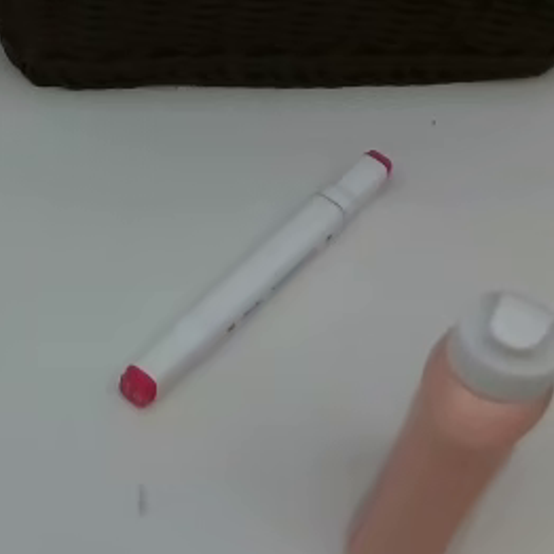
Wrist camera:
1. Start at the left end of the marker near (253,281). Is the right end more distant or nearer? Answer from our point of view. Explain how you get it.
Ends: right (386,157); left (127,398)
Axis, left to right (right, down, forward): x=0.60, y=-0.57, z=0.55
Result: More distant.
